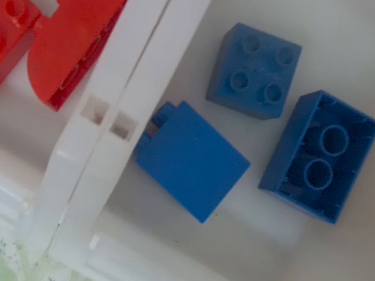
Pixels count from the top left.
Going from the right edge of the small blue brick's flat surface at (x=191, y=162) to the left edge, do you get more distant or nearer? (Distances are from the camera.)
Nearer

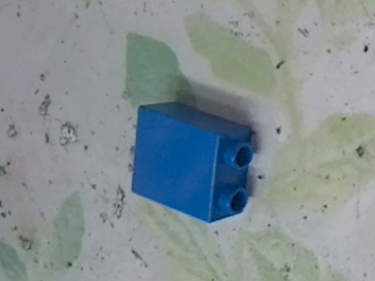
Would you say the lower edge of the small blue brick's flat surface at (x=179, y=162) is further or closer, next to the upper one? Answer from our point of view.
Further

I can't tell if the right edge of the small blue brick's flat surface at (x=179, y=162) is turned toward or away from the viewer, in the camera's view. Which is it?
Toward the viewer

